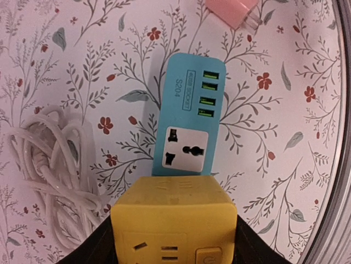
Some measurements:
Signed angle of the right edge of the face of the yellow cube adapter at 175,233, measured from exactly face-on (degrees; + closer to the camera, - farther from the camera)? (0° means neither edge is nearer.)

2

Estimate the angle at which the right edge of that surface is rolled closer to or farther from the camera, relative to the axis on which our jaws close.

2 degrees closer

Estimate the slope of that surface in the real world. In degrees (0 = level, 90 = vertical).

3 degrees

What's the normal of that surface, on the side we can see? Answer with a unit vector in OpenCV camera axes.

x=-0.03, y=0.02, z=-1.00

